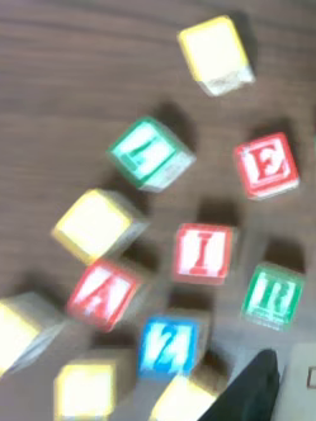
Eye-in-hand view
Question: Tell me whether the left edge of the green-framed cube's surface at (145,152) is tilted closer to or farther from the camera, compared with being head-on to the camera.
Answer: Farther from the camera

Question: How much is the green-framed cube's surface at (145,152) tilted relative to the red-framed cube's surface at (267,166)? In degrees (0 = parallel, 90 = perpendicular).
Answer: 1 degree

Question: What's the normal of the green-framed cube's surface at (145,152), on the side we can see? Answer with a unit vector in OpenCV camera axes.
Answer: x=-0.37, y=-0.03, z=-0.93

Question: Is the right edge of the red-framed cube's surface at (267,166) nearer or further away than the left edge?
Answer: Nearer

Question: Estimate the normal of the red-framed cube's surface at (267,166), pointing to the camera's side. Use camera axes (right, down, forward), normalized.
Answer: x=-0.38, y=-0.02, z=-0.92

